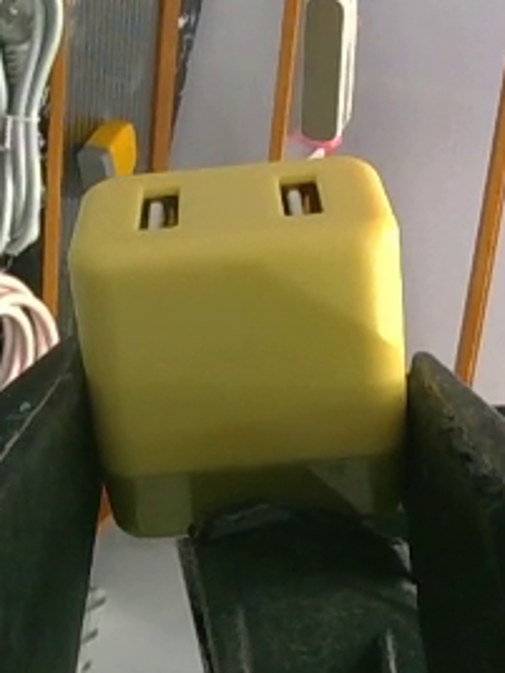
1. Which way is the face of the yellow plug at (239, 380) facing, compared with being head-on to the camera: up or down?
Down.
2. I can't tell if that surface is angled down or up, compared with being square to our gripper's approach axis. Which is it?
Up.
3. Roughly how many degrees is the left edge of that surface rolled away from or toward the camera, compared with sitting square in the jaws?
2° toward the camera.
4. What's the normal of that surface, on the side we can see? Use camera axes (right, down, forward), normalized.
(0.02, 0.48, -0.88)
